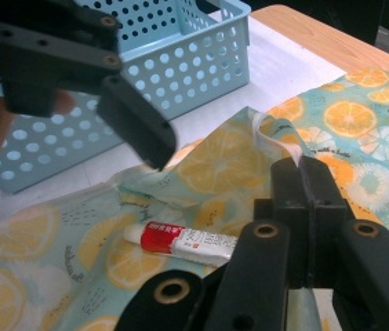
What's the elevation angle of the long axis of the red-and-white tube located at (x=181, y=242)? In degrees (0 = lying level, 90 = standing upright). 1 deg
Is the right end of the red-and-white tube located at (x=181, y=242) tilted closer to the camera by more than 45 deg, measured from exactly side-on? no
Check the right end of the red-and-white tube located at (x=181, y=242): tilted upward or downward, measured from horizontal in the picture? down
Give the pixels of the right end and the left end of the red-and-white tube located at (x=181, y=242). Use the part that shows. (x=233, y=253) and (x=124, y=230)
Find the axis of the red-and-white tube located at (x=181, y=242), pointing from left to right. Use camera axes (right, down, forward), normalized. x=0.88, y=0.14, z=-0.45
